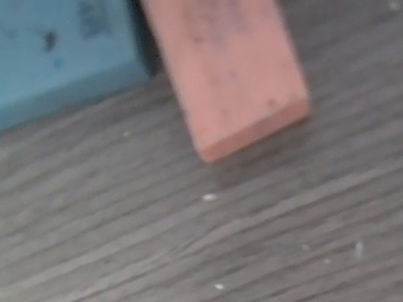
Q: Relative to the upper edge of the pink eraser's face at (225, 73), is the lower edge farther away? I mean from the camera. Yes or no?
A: No.
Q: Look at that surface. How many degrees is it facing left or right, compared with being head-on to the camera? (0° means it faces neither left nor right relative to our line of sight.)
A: Left by 11°.
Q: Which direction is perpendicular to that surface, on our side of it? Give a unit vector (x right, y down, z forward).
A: (-0.23, -0.30, -0.93)
